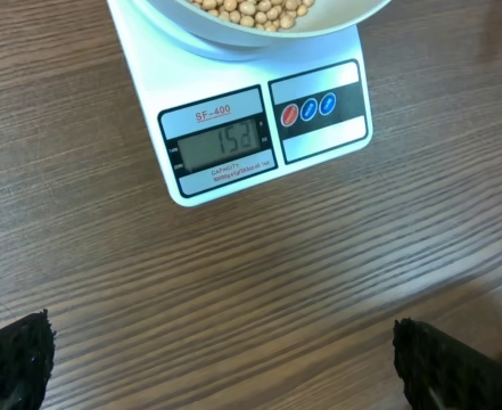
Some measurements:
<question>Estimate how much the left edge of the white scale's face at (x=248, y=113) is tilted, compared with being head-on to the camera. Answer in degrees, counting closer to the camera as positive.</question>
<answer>20</answer>
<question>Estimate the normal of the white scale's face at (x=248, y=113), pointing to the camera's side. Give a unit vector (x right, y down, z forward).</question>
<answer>(0.34, 0.21, -0.92)</answer>
